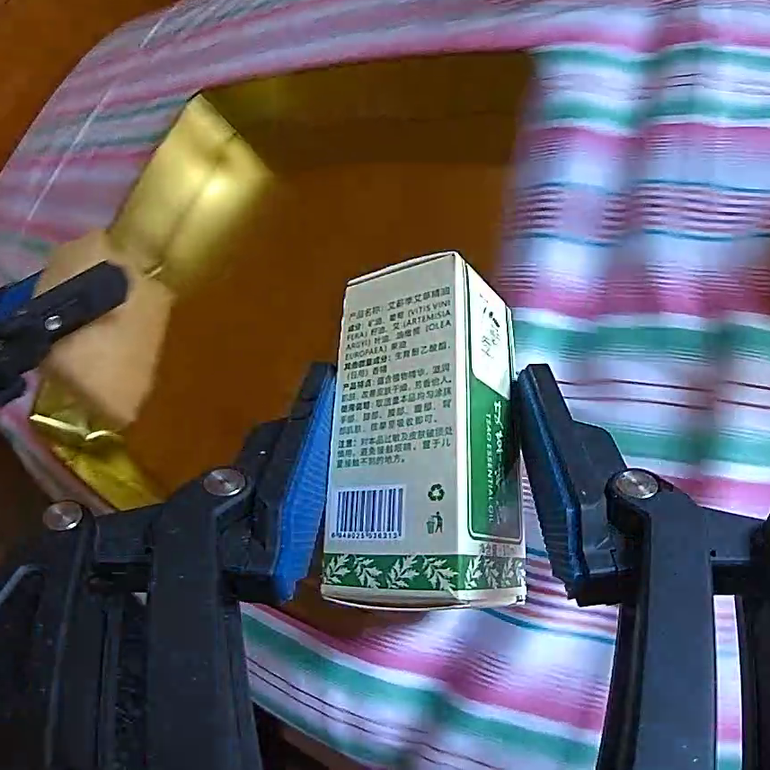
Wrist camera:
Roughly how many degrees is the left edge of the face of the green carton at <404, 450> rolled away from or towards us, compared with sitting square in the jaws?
28 degrees away
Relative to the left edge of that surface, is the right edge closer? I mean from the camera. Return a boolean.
True
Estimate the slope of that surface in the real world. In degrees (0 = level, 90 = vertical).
7 degrees
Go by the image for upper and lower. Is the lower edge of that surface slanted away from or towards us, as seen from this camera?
Towards
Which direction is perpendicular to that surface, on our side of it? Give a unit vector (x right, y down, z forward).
(-0.52, -0.32, -0.79)
